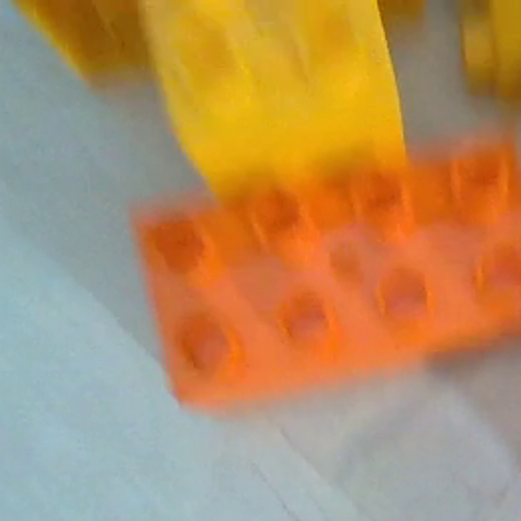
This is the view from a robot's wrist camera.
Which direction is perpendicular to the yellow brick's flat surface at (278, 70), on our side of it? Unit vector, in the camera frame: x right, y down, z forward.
(-0.18, -0.23, -0.96)

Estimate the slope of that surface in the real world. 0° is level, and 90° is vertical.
3°

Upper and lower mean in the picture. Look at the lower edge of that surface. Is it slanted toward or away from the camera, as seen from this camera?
Toward the camera

